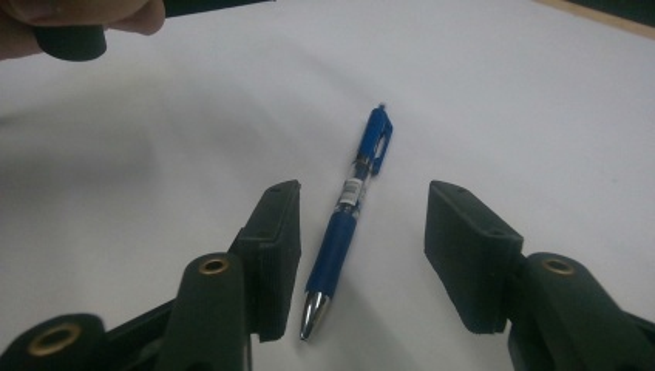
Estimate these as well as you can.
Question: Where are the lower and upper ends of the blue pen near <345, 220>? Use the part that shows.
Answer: <301, 339> and <386, 106>

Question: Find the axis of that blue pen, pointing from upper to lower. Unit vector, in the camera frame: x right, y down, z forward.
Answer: x=-0.31, y=0.68, z=-0.67

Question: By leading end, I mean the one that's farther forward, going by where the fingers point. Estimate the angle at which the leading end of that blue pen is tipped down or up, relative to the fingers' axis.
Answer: 29 degrees up

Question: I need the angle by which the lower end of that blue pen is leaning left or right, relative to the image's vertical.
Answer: 20 degrees left

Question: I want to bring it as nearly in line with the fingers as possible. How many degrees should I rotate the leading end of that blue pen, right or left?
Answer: Turn it 20 degrees left

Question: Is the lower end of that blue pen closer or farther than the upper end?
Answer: Closer

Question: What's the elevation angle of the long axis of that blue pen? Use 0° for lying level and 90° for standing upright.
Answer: 1 degree

